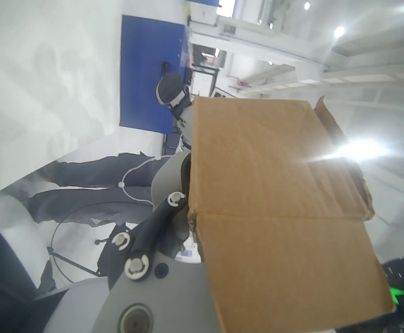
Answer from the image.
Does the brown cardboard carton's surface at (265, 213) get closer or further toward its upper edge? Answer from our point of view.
further
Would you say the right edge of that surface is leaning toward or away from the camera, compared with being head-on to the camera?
away
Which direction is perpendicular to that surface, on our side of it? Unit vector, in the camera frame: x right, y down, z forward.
x=0.07, y=-0.51, z=-0.86
